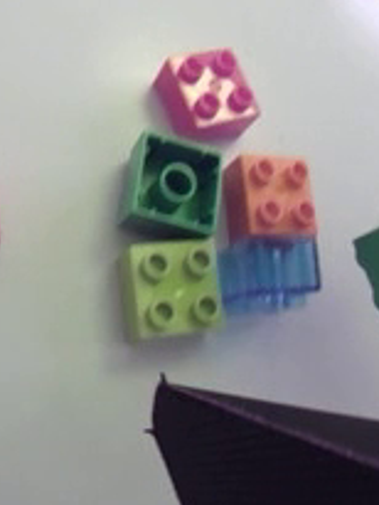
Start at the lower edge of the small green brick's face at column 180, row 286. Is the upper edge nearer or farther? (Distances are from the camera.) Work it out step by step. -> Normal (right, down, forward): [0.33, -0.21, -0.92]
Result: farther
